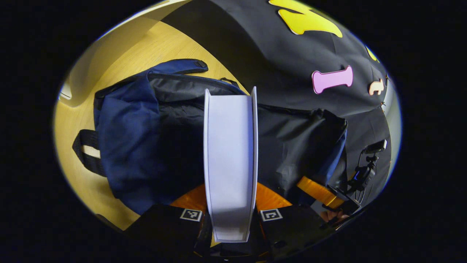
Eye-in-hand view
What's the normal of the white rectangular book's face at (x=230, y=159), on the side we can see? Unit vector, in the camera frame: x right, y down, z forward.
[0.04, -0.09, -0.99]
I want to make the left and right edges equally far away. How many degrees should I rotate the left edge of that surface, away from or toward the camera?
turn it 1° away from the camera
